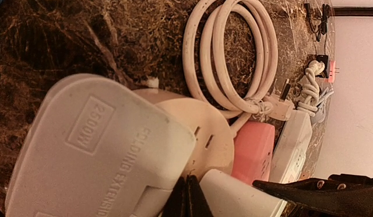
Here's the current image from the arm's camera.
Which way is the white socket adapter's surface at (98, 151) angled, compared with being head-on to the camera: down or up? Down
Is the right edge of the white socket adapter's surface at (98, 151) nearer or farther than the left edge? Farther
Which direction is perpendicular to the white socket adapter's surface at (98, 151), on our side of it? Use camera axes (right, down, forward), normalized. x=0.67, y=0.19, z=-0.72
